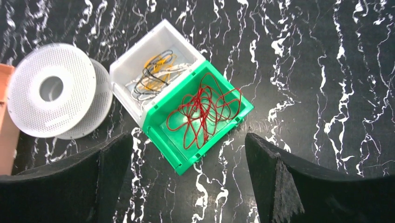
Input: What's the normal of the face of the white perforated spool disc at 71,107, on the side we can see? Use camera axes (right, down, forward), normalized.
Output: x=-0.12, y=-0.19, z=-0.97
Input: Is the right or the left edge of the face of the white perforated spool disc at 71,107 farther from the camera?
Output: the left edge
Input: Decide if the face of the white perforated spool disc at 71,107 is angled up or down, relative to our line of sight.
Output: up
